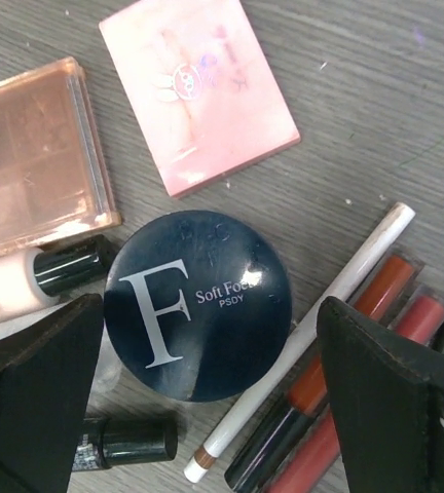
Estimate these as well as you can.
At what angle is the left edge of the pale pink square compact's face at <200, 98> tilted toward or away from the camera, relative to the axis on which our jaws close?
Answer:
10° away from the camera.
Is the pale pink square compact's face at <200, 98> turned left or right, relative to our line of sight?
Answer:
Left.
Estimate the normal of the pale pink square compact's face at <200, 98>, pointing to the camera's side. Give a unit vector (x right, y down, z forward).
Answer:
x=-0.16, y=0.00, z=-0.99
